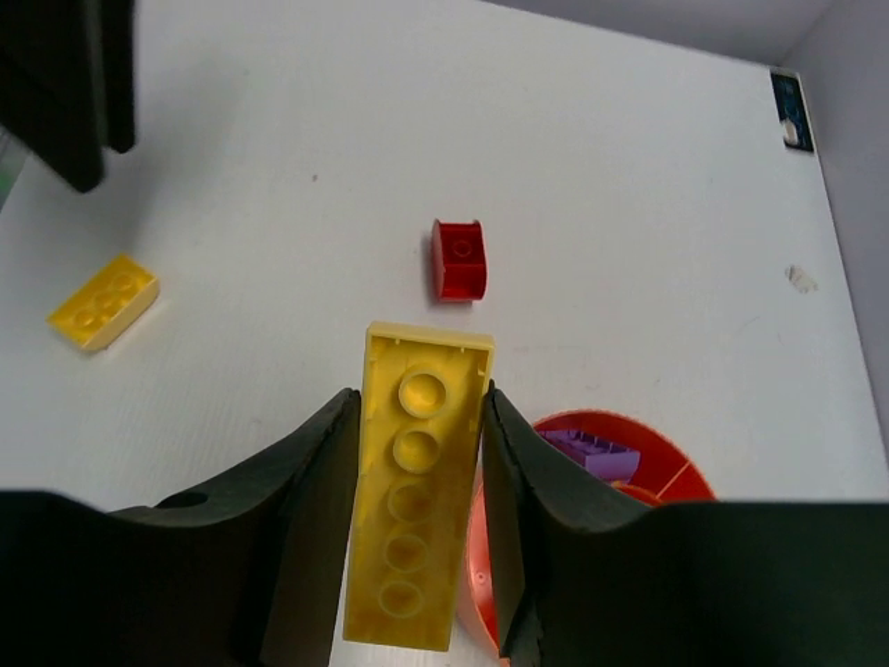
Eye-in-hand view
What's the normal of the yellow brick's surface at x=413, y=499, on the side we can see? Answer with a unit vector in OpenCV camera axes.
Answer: (0.04, 0.15, -0.99)
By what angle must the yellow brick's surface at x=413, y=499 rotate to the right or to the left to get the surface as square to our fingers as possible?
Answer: turn it left by 3°
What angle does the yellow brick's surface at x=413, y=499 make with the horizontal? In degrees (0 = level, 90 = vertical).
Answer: 31°
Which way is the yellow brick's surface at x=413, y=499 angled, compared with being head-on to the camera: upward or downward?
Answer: down
